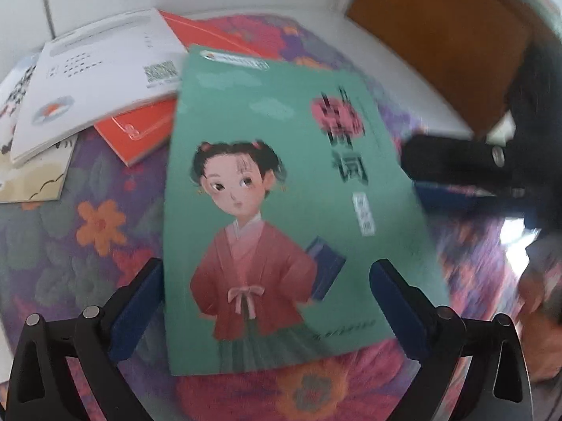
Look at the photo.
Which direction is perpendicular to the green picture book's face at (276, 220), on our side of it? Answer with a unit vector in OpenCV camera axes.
[0.26, -0.37, -0.89]
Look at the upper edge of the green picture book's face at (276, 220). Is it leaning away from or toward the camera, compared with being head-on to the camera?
away
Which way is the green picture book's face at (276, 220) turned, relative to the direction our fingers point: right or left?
right
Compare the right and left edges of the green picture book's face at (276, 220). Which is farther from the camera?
right
